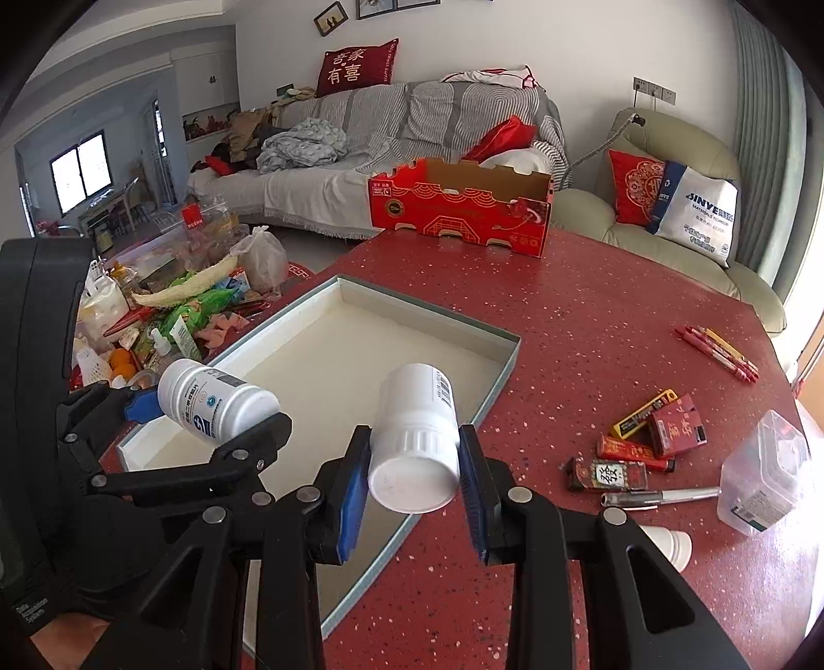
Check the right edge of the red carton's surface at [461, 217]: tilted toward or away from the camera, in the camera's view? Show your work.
Normal (right, down, forward): [-0.40, 0.62, -0.67]
Result: toward
